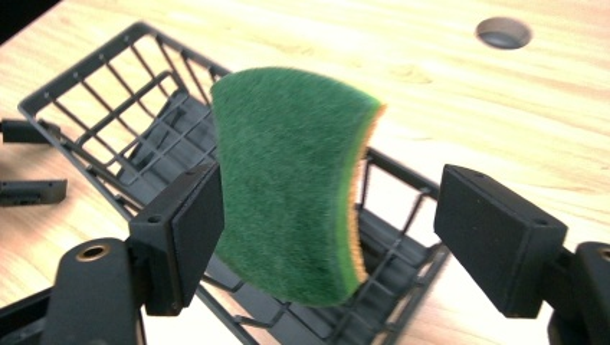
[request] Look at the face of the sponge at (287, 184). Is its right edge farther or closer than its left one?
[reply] closer
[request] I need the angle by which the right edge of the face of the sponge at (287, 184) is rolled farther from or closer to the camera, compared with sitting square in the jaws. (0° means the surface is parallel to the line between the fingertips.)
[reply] closer by 28°
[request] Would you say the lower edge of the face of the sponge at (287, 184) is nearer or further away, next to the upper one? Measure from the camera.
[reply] further away
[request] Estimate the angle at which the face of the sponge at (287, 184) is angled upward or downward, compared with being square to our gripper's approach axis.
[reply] up by 7°
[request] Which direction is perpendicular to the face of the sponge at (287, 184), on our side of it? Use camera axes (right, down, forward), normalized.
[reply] (-0.46, 0.16, -0.87)
